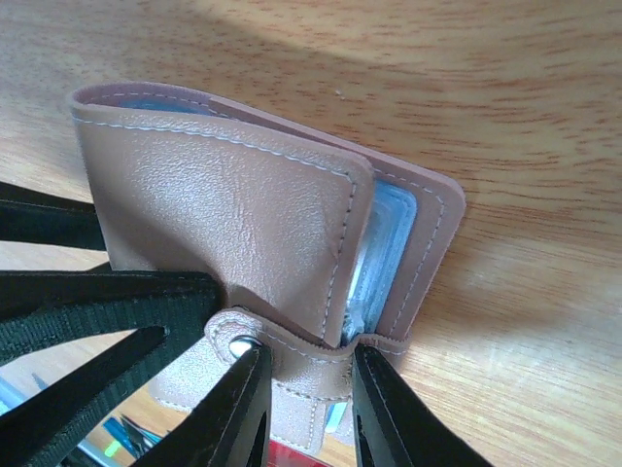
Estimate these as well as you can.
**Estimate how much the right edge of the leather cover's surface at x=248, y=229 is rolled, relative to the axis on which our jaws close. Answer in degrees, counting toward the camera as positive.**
19

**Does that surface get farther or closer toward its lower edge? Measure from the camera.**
Farther.

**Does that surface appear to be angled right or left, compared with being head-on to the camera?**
Left.

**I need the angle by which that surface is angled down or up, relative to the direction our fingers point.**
Down by 3 deg.

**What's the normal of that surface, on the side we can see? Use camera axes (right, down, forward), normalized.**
[-0.33, 0.46, -0.82]

